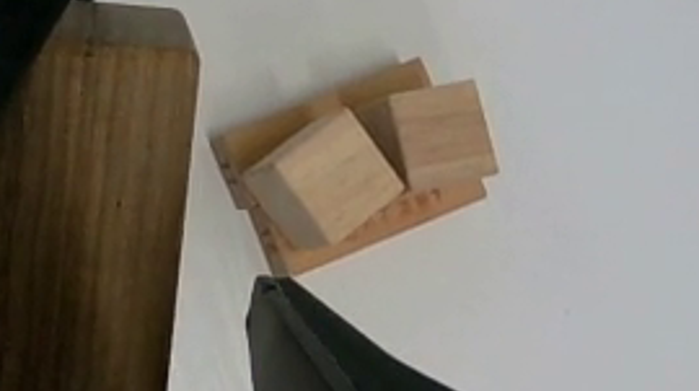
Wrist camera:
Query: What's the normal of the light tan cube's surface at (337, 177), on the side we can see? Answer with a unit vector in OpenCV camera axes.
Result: x=0.39, y=-0.09, z=-0.91
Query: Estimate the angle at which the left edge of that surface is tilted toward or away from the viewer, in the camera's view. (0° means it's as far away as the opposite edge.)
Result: toward by 23 deg
